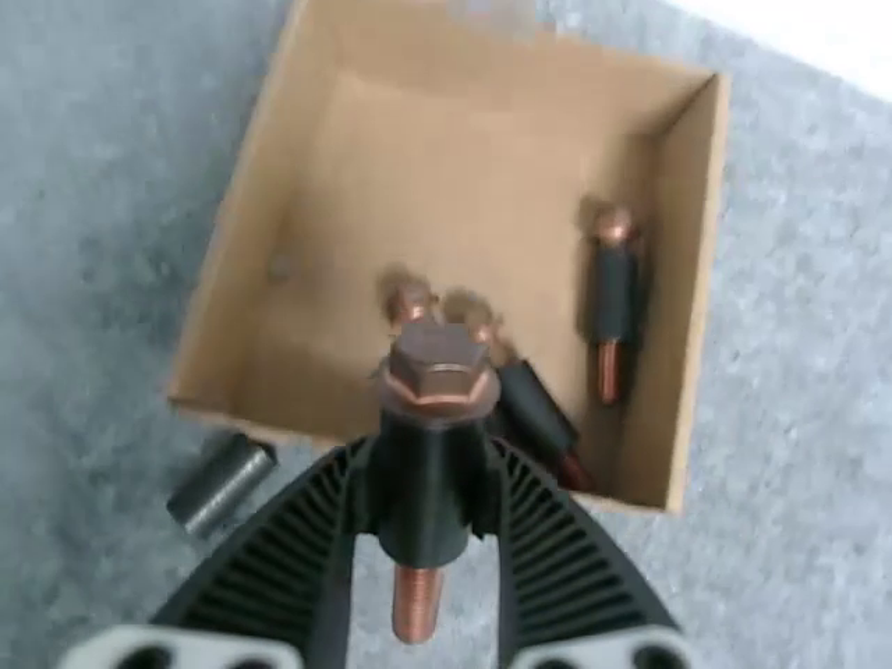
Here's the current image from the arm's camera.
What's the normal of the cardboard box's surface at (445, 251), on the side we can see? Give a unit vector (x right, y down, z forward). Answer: (0.07, -0.25, -0.96)
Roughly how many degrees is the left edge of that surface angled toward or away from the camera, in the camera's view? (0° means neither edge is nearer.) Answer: 4° toward the camera
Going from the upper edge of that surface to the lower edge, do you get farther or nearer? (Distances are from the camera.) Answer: nearer
